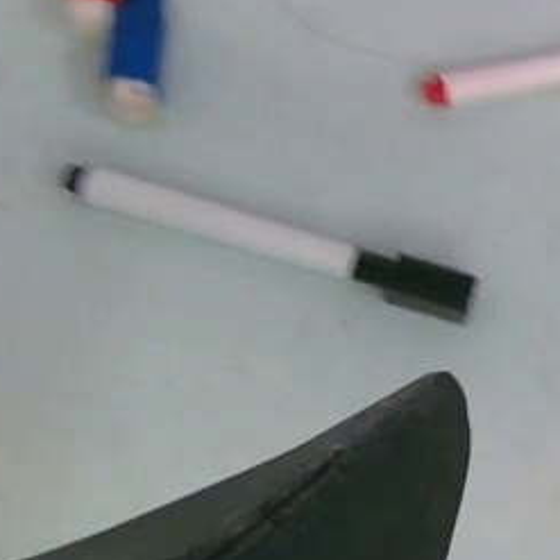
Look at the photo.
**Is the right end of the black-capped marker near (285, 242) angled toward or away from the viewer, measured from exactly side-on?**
toward

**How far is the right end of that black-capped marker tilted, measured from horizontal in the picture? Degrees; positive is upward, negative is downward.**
-17

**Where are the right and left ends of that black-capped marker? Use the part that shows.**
(472, 300) and (65, 174)

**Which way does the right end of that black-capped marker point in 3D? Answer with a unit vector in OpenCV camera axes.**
x=0.94, y=0.31, z=-0.16

